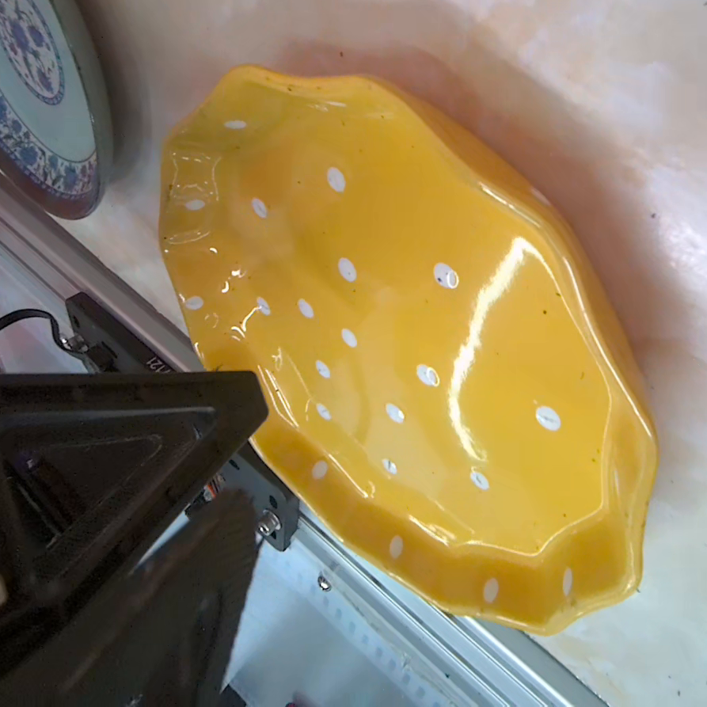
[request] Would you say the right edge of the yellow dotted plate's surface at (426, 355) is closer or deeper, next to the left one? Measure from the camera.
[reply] Closer.
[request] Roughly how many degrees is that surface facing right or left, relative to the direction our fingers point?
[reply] Left by 29 degrees.
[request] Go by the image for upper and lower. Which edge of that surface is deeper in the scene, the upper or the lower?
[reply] Lower.
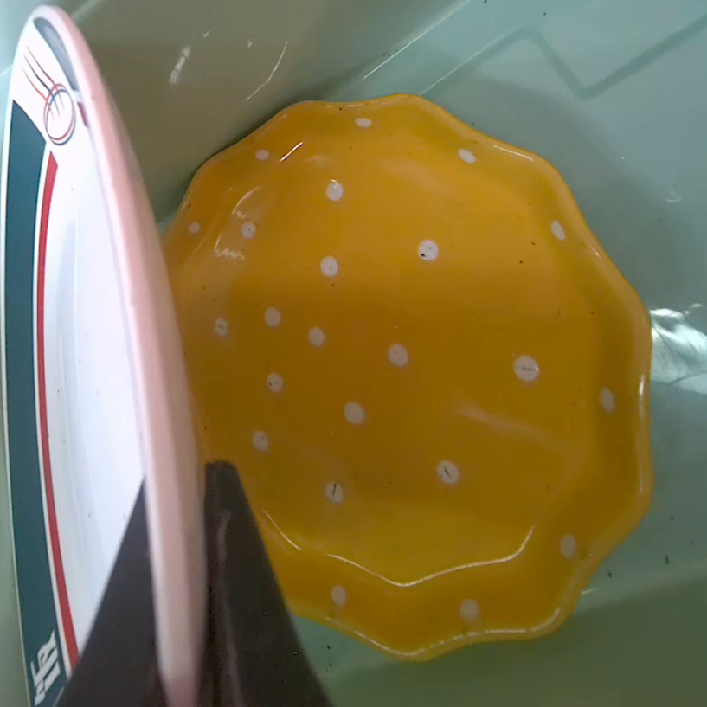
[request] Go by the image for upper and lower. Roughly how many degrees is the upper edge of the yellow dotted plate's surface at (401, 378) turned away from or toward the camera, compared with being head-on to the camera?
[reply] Toward by 4 degrees.
